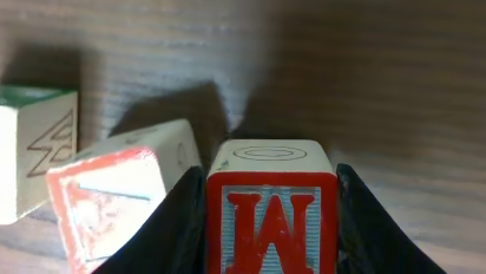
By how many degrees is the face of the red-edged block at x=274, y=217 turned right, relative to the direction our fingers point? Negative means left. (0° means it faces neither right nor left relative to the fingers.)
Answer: 3
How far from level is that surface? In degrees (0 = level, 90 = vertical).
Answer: 14°
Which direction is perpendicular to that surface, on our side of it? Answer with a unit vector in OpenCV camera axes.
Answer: [-0.01, 0.05, -1.00]
